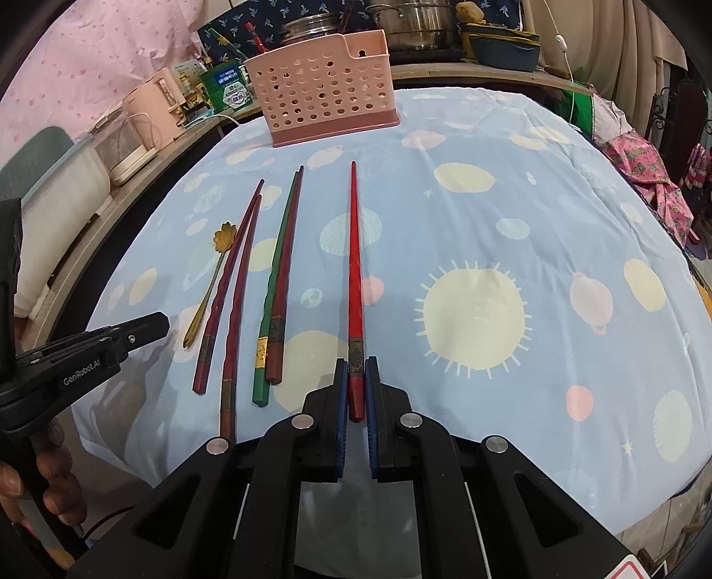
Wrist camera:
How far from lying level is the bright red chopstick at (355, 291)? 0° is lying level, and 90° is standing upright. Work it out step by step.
Ends: upper (353, 161); lower (356, 422)
Axis, lower to upper (right, down, forward): (-0.01, -0.76, 0.65)
Up: (-0.21, -0.59, -0.78)
Result: 3 degrees
